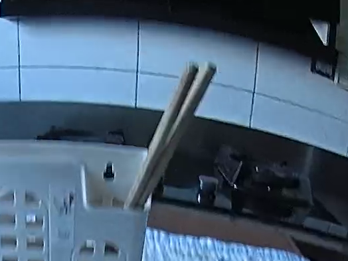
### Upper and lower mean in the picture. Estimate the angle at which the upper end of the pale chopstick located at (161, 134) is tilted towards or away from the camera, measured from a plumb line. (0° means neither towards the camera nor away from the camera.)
27 degrees towards

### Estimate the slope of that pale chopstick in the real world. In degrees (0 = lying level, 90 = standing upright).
59 degrees

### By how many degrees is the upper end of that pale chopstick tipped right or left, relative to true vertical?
17 degrees right

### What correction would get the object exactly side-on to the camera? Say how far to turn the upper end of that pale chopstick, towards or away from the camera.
turn it 35 degrees away from the camera

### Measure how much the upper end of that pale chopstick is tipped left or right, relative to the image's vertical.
24 degrees right

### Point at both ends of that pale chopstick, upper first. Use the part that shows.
(193, 63) and (128, 207)

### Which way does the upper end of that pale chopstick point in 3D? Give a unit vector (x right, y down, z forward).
[0.37, -0.77, -0.53]

